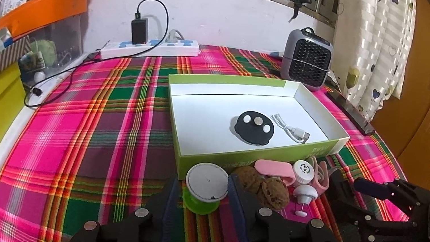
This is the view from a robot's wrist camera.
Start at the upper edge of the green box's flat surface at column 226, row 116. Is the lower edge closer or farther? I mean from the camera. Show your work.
Normal (right, down, forward): (0.16, -0.76, -0.64)
Result: Closer.

